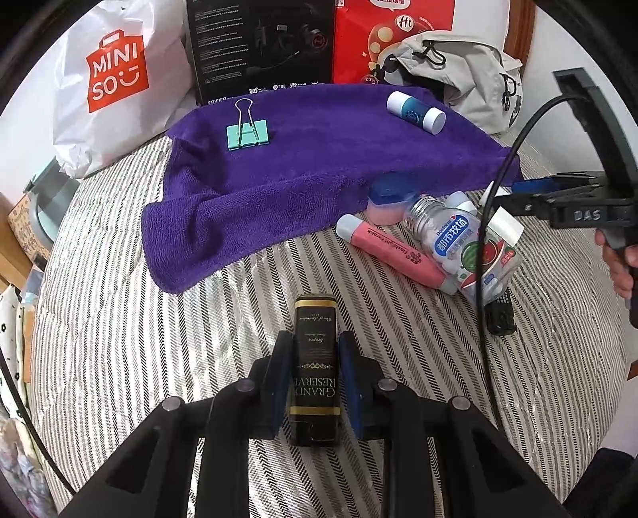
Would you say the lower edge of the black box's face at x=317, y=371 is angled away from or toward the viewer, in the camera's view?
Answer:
Toward.
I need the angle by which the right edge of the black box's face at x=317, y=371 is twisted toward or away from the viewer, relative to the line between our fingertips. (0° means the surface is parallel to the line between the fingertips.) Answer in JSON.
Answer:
{"direction": "none", "degrees": 0}
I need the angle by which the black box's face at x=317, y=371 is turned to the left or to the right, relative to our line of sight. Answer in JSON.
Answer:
{"direction": "right", "degrees": 2}
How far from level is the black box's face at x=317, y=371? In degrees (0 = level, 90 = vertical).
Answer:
2°.
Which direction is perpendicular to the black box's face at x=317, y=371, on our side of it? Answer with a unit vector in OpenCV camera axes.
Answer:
x=0.03, y=-0.59, z=-0.81
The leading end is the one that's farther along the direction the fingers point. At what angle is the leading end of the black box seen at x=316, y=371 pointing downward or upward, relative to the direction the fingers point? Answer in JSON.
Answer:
{"direction": "up", "degrees": 43}
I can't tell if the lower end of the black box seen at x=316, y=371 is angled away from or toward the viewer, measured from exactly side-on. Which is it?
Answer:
Toward.
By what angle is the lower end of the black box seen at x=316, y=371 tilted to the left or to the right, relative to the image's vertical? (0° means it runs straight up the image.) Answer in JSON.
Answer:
{"direction": "left", "degrees": 1}
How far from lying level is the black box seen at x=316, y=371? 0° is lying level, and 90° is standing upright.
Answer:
1°.
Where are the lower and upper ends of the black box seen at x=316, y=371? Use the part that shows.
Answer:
x=315, y=446 and x=316, y=294
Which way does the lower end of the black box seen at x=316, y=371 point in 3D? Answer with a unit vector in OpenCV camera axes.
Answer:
x=0.00, y=0.82, z=-0.58
